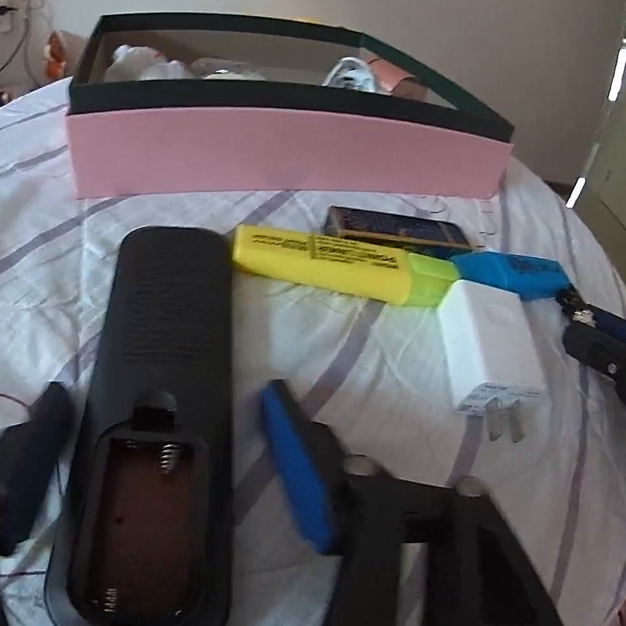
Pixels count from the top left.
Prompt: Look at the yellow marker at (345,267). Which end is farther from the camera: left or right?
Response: The right end

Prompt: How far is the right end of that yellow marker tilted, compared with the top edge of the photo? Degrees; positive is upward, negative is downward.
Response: -12

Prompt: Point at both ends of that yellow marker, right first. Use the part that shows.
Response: (456,292) and (233,245)

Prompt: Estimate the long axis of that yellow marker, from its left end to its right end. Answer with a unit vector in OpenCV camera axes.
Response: [0.95, 0.18, 0.24]

